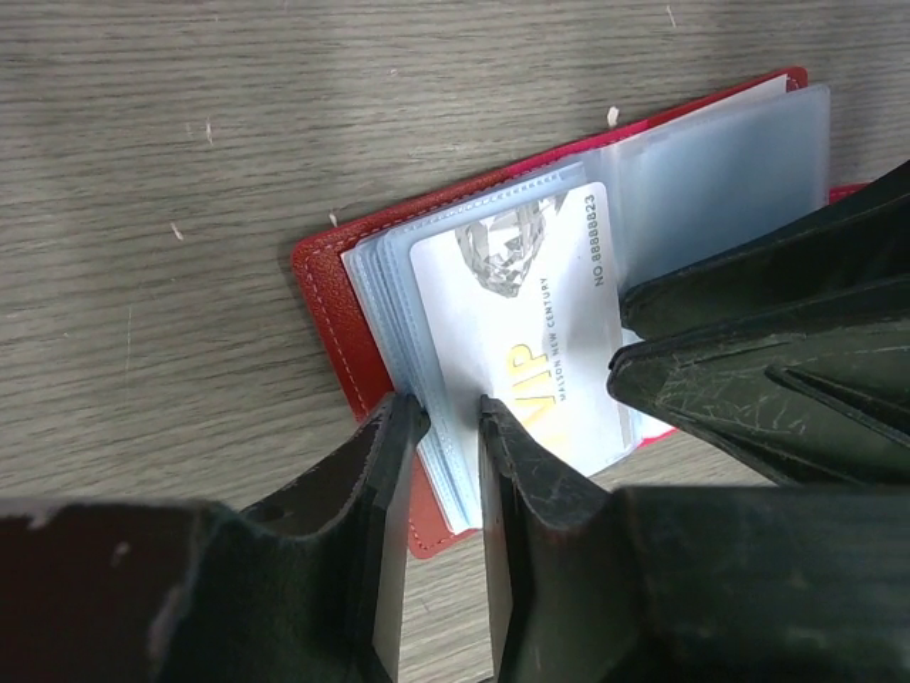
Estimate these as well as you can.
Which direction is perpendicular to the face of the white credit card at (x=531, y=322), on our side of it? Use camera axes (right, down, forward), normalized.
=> [0.36, 0.32, -0.88]
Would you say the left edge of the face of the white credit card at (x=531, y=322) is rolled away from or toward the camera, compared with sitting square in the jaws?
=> Toward.
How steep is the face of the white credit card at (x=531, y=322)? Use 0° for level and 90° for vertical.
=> 1°.
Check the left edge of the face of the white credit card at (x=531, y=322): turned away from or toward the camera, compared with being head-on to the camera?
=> Toward.
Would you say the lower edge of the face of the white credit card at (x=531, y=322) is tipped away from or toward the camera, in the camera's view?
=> Away.
